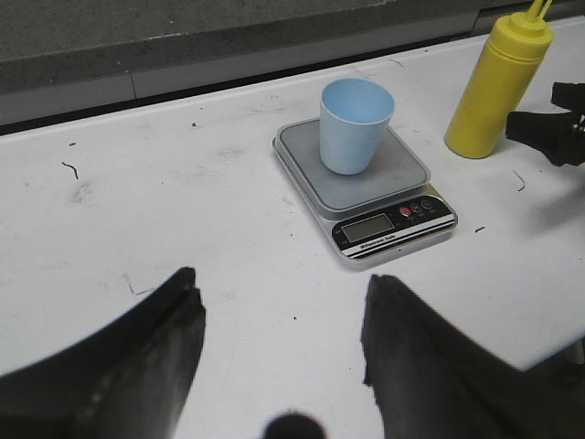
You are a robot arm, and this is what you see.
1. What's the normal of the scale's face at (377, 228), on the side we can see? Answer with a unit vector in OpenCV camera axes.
(0.13, -0.56, -0.82)
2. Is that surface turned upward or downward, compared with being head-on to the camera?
upward
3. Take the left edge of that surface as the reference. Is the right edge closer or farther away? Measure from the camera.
farther away
